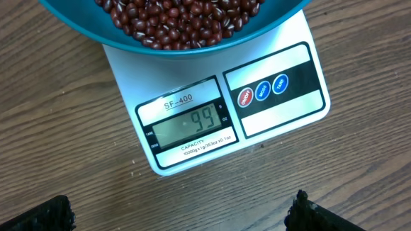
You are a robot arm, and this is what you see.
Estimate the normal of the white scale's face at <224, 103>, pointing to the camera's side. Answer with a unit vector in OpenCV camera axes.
[0.09, 0.07, -0.99]
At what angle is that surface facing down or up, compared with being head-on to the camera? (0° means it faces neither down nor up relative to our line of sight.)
down by 1°
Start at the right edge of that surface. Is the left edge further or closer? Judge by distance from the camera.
closer
